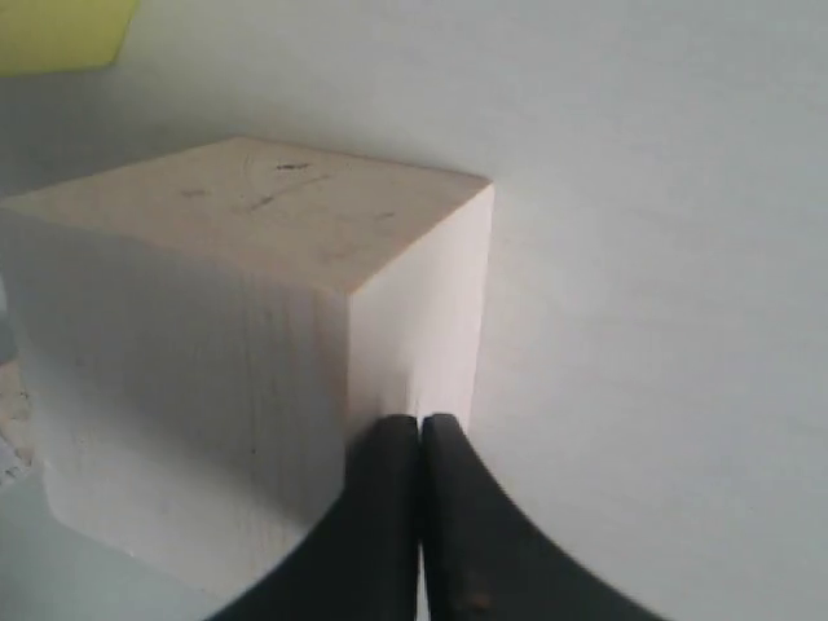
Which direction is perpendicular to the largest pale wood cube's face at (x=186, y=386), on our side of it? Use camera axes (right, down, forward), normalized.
[-0.37, 0.39, -0.84]
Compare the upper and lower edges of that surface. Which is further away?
The lower edge
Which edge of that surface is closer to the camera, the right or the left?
The right edge
